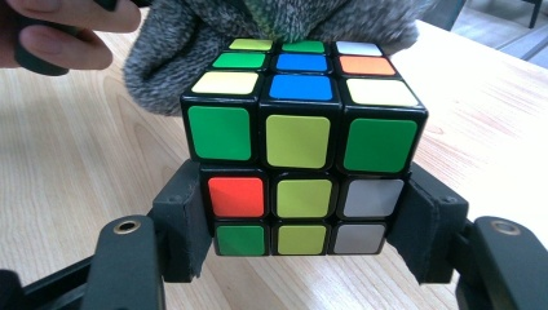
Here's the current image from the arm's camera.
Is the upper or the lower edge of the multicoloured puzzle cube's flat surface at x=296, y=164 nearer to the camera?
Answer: Upper
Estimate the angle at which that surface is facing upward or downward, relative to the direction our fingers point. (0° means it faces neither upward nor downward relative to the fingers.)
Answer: 16° down
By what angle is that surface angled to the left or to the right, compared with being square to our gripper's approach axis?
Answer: 3° left
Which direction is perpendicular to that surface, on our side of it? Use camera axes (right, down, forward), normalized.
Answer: x=-0.05, y=0.56, z=-0.83
